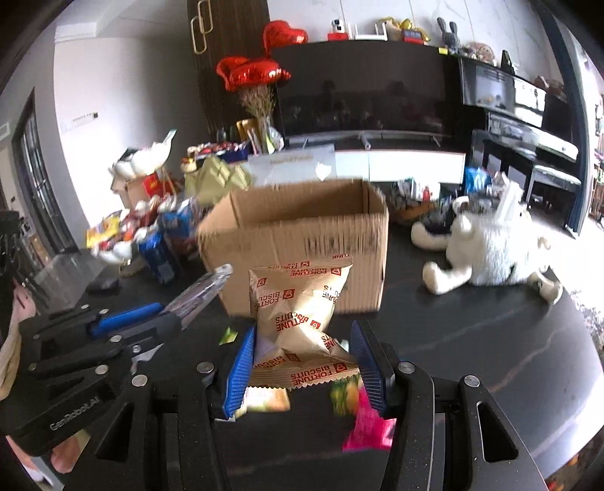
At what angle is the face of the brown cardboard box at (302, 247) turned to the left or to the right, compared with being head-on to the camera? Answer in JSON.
{"direction": "left", "degrees": 4}
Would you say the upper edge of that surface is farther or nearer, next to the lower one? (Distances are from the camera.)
Nearer
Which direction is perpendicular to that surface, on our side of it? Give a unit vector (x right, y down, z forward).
(-0.06, 0.60, -0.80)
